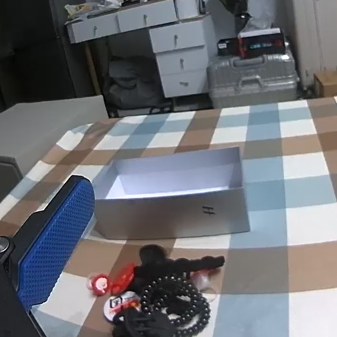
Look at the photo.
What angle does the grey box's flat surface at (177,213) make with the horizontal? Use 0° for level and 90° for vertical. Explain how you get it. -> Normal (right, down, forward): [-0.17, 0.52, -0.84]
Up: [-0.23, -0.84, -0.50]
Result: 89°
